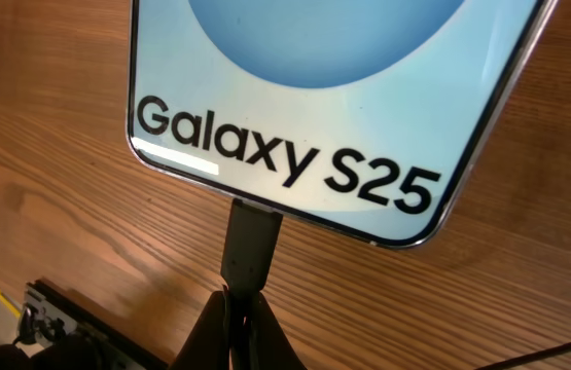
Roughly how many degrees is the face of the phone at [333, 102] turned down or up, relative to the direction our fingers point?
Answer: Up by 8°
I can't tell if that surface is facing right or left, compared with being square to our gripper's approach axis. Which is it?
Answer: Left
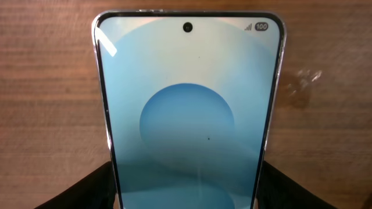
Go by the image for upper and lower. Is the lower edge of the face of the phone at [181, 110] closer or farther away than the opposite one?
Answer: Farther away
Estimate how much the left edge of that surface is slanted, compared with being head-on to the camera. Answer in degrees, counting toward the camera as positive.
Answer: -2
